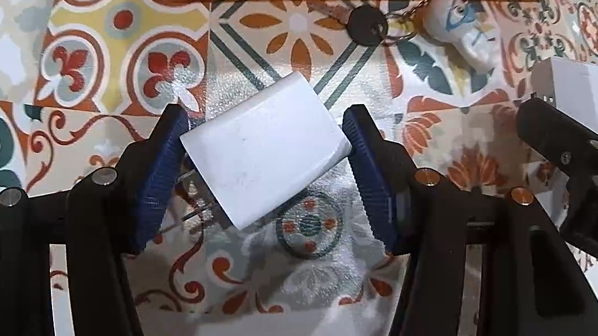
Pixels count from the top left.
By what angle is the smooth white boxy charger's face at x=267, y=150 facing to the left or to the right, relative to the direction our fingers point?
right by 6 degrees

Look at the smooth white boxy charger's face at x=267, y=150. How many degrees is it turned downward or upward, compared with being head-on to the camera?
up by 4 degrees

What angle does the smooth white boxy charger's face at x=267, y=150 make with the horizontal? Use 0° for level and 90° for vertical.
2 degrees

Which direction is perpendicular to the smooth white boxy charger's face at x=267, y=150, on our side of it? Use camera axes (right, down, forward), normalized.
[0.20, -0.02, -0.98]

